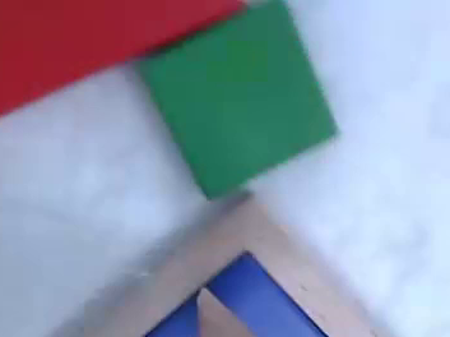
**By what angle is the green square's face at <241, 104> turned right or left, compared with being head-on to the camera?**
6° left.

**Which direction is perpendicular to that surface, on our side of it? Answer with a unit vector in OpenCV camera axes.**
x=-0.13, y=0.12, z=-0.98

